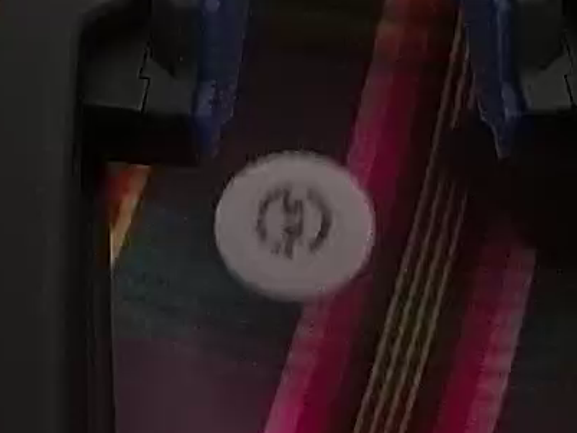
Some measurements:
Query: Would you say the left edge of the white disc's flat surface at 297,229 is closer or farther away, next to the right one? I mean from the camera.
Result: Farther away
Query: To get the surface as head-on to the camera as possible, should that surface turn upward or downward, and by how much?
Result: Turn it down by 2°
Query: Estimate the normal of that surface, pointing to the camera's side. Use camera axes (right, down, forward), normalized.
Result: (-0.15, -0.06, -0.99)
